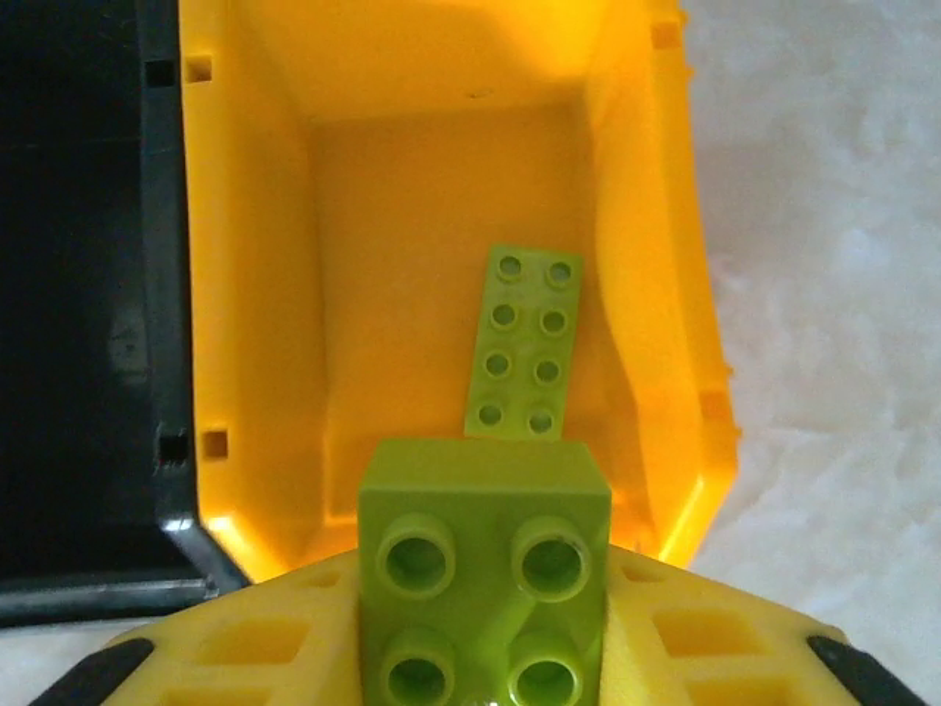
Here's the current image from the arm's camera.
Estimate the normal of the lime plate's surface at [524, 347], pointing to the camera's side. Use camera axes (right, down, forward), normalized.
(-0.10, -0.10, -0.99)
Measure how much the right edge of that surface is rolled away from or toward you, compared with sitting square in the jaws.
Toward me by 6 degrees
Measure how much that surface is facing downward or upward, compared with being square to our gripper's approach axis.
Upward by 31 degrees
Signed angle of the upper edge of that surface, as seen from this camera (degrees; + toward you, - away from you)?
-6
